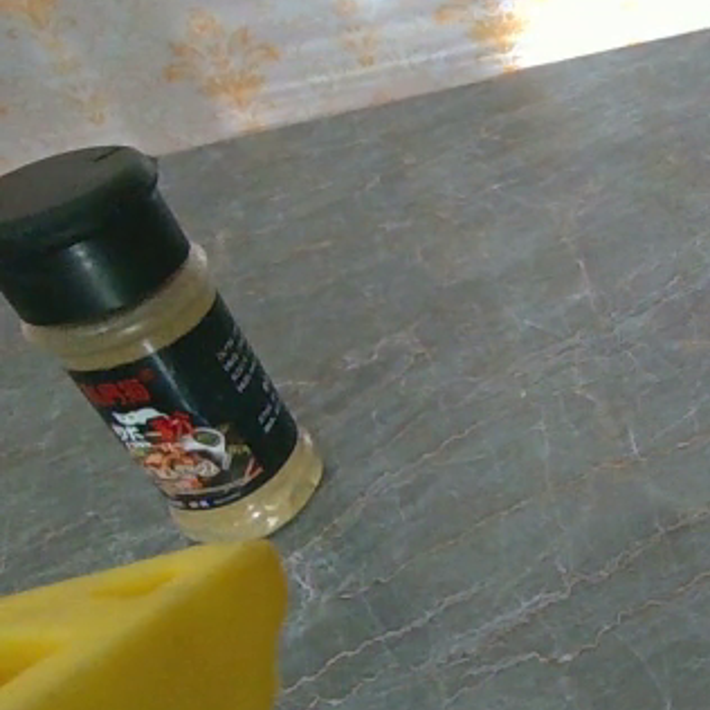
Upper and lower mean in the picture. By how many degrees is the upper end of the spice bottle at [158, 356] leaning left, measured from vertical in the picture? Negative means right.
35
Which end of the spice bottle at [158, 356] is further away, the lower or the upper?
the lower end
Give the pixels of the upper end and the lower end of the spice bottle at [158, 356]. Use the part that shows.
[26, 165] and [277, 530]
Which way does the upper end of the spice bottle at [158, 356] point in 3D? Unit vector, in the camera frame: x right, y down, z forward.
x=-0.37, y=-0.75, z=-0.54
